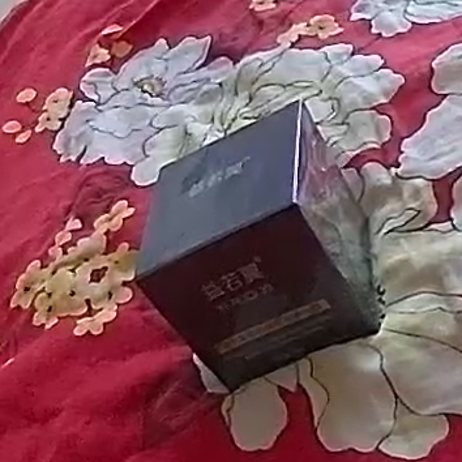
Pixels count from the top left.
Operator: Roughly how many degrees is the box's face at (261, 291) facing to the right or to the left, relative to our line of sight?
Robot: left by 3 deg
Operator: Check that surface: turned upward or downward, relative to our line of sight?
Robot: down
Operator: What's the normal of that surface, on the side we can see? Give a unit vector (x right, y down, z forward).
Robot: x=-0.09, y=0.55, z=-0.83
